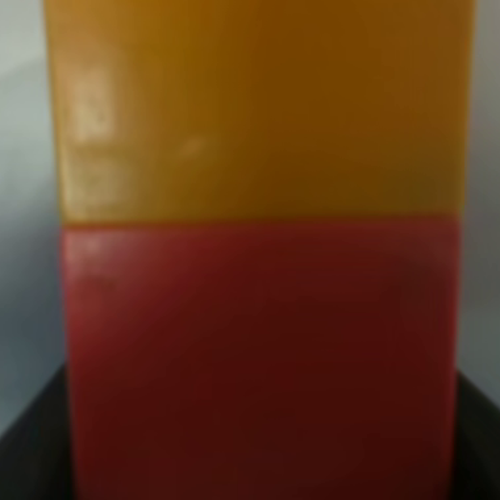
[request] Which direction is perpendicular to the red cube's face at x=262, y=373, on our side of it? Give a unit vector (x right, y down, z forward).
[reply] x=0.08, y=0.36, z=-0.93
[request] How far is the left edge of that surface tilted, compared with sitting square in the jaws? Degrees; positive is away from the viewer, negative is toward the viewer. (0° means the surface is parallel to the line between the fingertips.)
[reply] 0
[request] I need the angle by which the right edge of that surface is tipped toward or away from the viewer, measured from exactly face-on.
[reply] Away by 6°.
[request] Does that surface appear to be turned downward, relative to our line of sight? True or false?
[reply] True.
